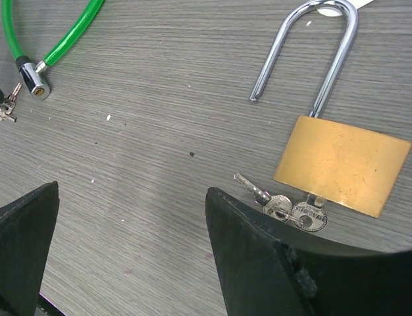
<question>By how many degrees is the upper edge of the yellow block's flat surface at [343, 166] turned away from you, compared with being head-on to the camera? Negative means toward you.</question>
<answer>7</answer>
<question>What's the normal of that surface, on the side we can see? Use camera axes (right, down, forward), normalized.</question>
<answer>x=-0.29, y=-0.14, z=-0.95</answer>
